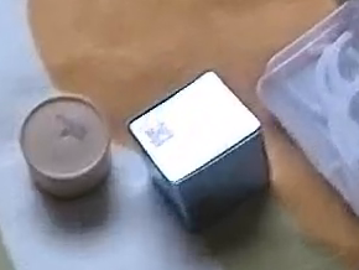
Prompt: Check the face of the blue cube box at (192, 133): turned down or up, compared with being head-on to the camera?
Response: up

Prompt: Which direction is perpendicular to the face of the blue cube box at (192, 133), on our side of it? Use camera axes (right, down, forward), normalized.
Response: (-0.20, -0.54, -0.82)

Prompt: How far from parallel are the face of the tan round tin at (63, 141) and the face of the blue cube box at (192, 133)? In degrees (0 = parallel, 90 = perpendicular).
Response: 15°

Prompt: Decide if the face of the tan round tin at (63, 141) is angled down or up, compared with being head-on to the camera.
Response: up

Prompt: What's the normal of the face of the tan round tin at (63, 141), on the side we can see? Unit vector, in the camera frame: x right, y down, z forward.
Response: (0.00, -0.42, -0.91)

